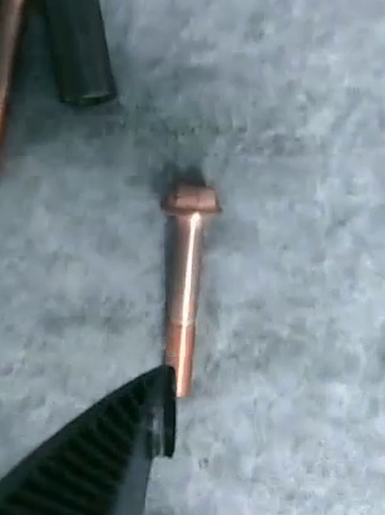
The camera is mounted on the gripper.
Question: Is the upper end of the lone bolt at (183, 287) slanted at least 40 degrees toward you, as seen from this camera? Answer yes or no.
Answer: no

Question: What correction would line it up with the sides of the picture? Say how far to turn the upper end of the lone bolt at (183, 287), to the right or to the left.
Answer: turn it to the left by 4 degrees

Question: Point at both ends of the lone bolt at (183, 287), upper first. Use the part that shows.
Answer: (189, 180) and (176, 396)

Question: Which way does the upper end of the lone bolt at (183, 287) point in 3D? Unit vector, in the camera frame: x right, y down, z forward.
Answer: [0.06, -0.97, -0.22]

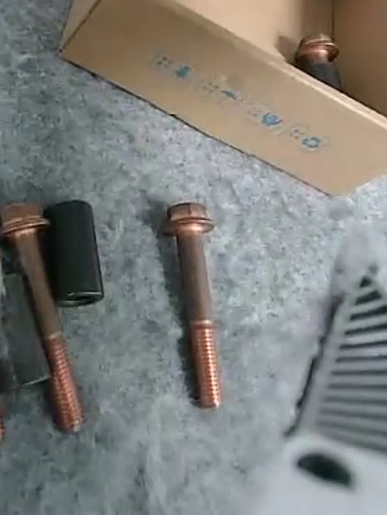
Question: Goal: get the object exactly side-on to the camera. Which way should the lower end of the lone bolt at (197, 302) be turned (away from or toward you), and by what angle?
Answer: turn it away from me by 9 degrees

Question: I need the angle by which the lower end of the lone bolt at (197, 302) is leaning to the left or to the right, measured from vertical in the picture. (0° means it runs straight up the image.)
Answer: to the right by 7 degrees

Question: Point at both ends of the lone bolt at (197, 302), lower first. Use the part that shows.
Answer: (209, 408) and (185, 202)

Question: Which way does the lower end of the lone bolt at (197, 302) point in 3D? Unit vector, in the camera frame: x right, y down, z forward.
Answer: [0.09, 0.97, -0.22]

